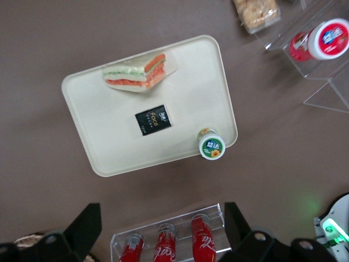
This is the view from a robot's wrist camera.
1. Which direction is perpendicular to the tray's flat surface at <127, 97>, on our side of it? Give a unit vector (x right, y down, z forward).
[-0.04, 0.24, -0.97]
